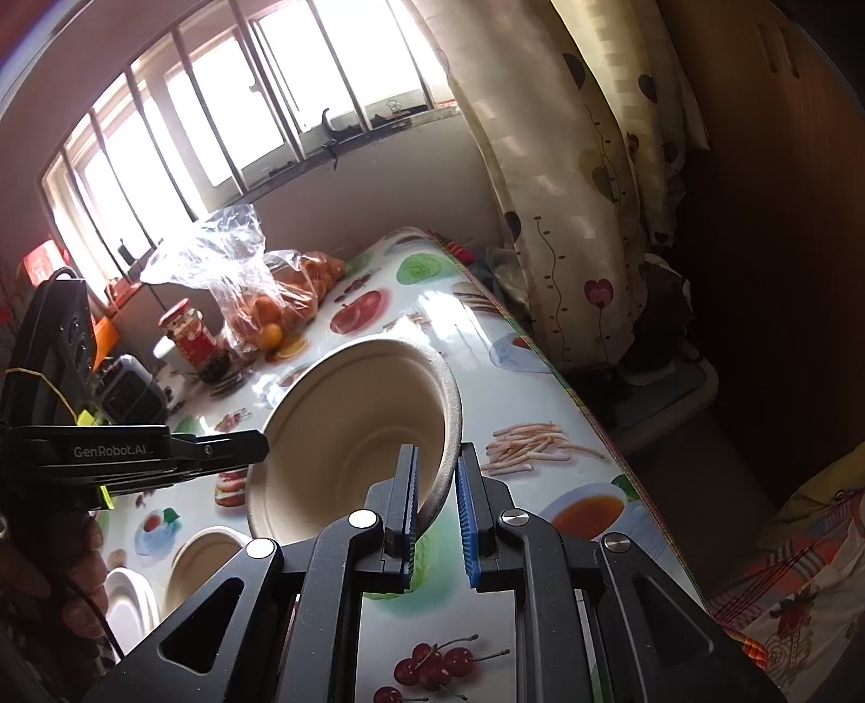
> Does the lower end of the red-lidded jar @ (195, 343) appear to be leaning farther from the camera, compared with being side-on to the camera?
Yes
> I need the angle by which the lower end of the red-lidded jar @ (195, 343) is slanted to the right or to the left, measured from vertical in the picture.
Right by 35 degrees
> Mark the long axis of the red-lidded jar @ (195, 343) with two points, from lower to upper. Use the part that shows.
(221, 377) and (171, 307)
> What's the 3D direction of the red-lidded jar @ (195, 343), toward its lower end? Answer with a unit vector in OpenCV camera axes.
(0.29, 0.76, 0.58)
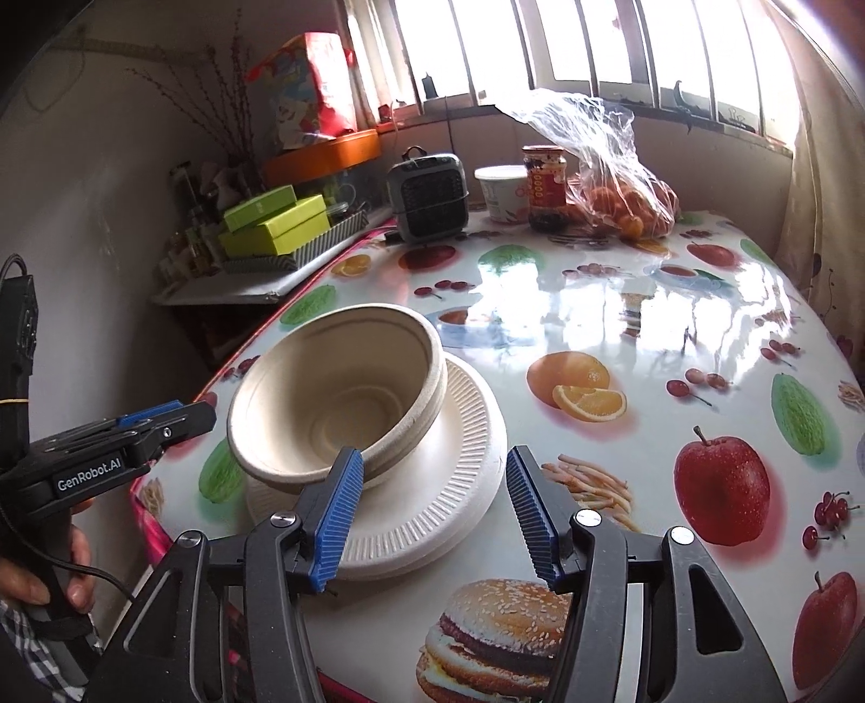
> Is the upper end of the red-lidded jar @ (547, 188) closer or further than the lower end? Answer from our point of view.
Closer
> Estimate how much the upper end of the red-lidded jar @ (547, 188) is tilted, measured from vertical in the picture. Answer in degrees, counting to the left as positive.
1
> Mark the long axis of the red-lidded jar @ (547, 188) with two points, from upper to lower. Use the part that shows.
(545, 144) and (547, 232)
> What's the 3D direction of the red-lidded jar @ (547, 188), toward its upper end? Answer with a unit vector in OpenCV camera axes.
(-0.14, -0.78, -0.62)
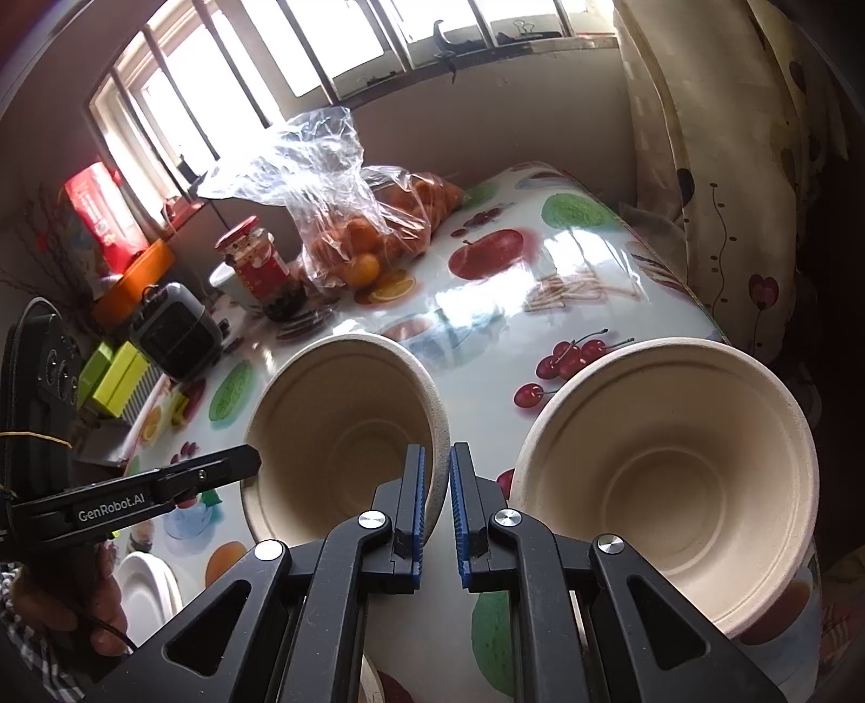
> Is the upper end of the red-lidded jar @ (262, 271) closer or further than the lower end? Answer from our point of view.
Closer
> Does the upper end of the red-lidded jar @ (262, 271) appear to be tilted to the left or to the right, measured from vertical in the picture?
Left
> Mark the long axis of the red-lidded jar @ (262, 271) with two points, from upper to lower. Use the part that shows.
(234, 227) and (293, 315)
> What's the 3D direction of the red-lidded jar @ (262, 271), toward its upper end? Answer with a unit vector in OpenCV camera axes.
(-0.32, -0.69, -0.65)
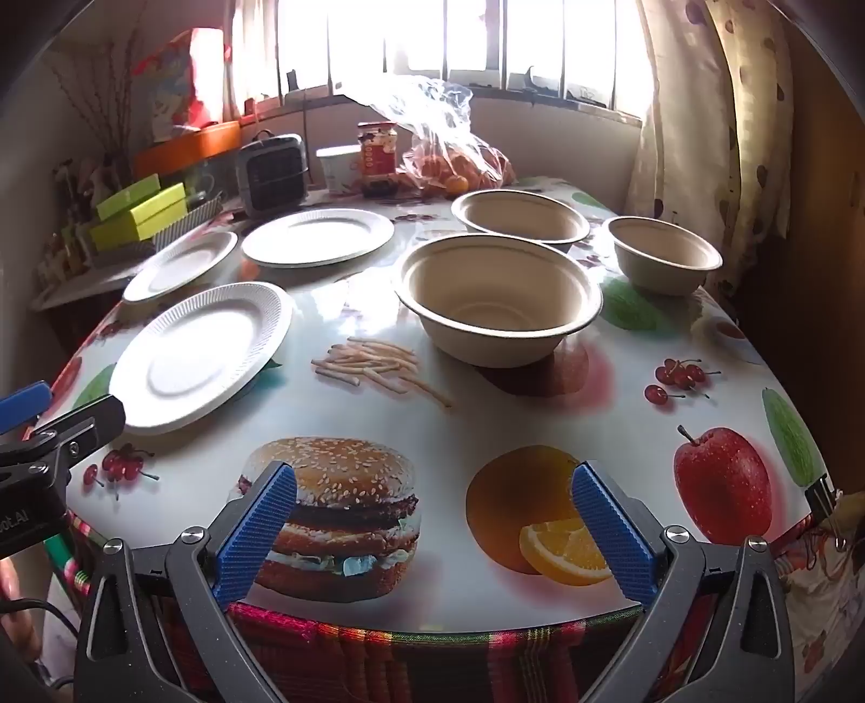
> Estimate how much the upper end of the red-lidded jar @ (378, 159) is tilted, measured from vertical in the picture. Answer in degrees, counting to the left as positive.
1
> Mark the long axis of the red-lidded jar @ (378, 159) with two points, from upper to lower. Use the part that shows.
(378, 121) and (379, 197)
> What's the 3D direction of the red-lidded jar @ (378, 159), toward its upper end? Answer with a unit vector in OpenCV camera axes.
(0.04, -0.76, -0.65)
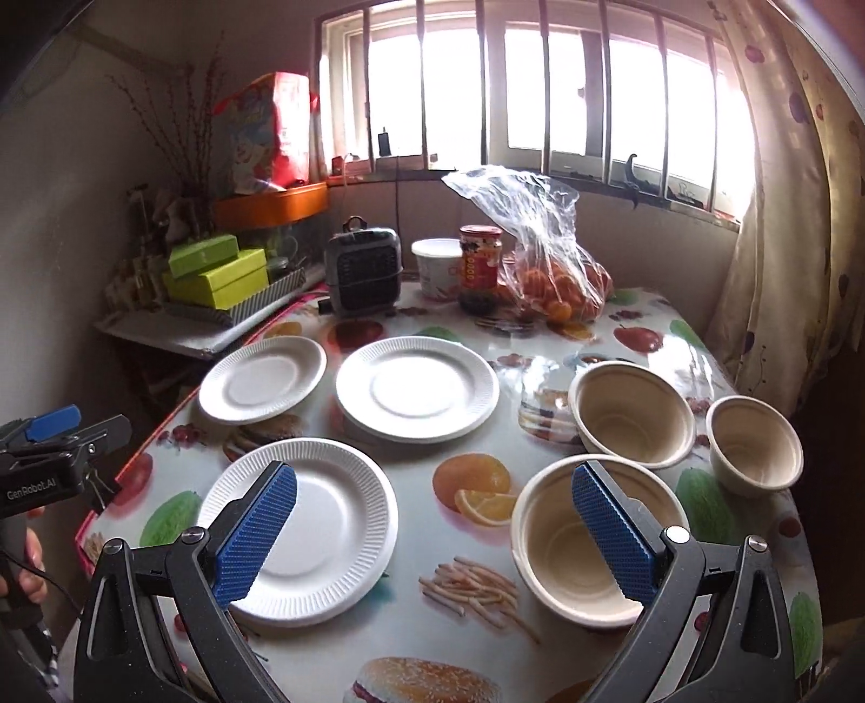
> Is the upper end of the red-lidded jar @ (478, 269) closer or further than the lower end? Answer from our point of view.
Closer
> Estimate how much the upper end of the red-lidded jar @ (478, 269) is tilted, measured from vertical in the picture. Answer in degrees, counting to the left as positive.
-2
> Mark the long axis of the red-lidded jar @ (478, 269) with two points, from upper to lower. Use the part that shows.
(479, 225) and (477, 314)
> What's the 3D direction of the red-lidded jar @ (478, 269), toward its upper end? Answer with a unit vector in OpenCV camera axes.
(-0.03, -0.85, -0.53)
